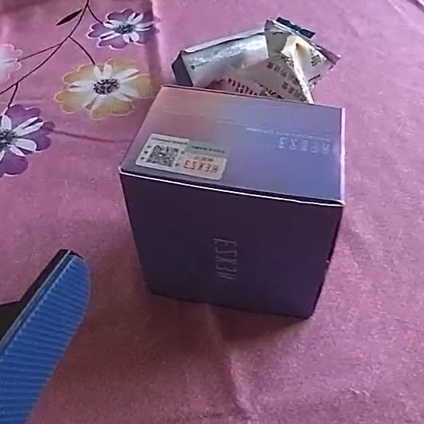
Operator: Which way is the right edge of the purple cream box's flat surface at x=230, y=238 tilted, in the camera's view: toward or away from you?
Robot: toward
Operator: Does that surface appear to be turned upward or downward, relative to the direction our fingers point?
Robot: down
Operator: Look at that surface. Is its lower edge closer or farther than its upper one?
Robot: farther
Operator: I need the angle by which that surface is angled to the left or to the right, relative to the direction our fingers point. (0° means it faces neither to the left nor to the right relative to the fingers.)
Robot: left by 7 degrees
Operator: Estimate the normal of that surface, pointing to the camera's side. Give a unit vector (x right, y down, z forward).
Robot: [-0.22, 0.73, -0.65]
